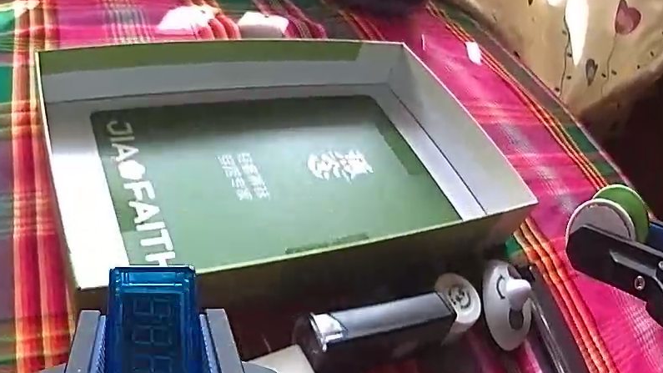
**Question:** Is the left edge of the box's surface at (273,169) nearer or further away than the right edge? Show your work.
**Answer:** Normal (right, down, forward): [0.35, -0.68, -0.64]
Result: Nearer.

